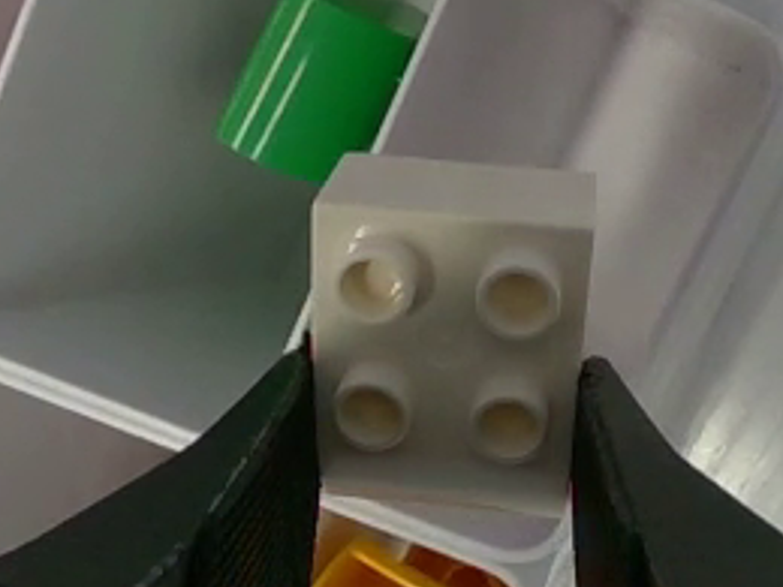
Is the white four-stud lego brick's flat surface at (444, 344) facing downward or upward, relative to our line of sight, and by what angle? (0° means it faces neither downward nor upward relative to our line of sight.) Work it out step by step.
Normal (right, down, forward): (-0.14, 0.35, -0.93)
Result: downward by 23 degrees
